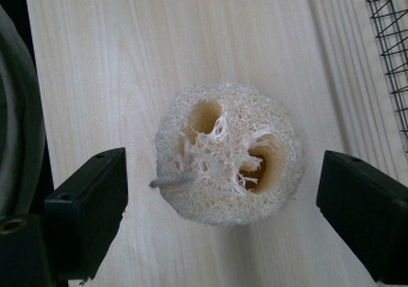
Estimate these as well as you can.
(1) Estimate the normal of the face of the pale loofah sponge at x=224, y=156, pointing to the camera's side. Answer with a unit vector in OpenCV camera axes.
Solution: [0.04, -0.18, -0.98]
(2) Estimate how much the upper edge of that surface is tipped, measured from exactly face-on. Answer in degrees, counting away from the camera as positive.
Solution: 7
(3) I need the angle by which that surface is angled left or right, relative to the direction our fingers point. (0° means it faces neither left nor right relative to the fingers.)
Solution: 0°
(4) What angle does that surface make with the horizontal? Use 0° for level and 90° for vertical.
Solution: 9°
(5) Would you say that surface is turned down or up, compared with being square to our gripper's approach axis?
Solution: up
